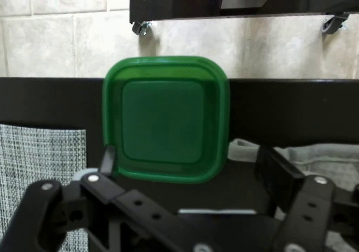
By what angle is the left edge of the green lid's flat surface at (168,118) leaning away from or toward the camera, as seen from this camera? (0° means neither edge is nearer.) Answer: away from the camera by 7 degrees
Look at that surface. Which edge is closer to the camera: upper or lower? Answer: the upper edge
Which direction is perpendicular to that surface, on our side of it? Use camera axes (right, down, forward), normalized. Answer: x=-0.08, y=0.19, z=-0.98
